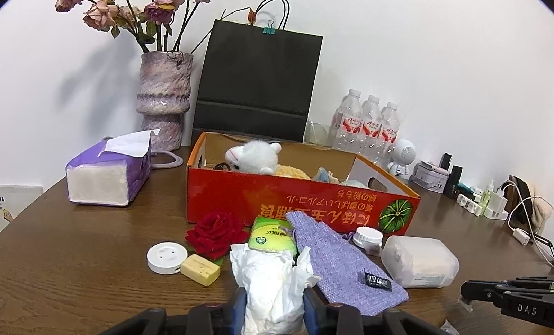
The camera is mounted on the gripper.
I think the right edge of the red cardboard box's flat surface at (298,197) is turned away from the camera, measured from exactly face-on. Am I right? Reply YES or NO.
YES
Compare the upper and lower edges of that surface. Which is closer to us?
upper
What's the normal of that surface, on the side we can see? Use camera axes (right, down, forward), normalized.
x=0.17, y=0.35, z=-0.92
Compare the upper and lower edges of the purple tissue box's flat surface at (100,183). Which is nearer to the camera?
upper
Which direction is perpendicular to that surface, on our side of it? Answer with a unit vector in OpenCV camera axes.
x=0.21, y=0.31, z=-0.93
